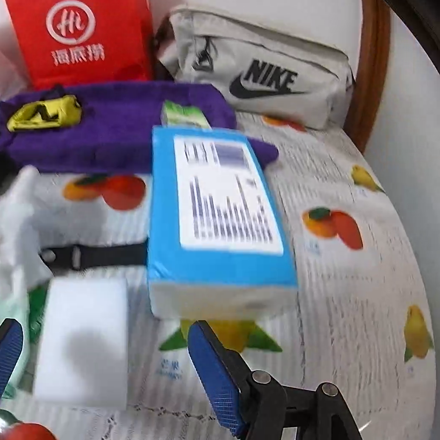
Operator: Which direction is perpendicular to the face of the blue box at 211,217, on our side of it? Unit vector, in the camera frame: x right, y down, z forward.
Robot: [0.19, -0.65, -0.73]
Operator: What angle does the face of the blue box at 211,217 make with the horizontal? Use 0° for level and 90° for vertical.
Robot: 2°
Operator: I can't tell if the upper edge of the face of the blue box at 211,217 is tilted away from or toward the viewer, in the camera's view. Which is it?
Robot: Away
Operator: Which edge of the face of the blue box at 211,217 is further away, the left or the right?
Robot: Right
